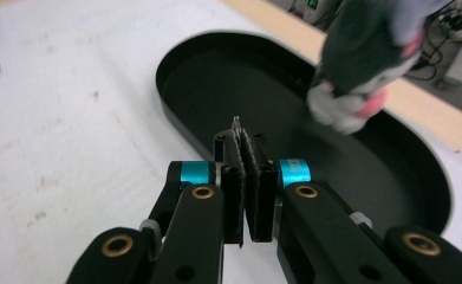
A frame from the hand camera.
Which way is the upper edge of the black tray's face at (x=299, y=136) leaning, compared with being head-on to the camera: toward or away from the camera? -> away from the camera
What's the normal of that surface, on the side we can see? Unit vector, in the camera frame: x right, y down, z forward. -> [0.03, -0.56, -0.83]
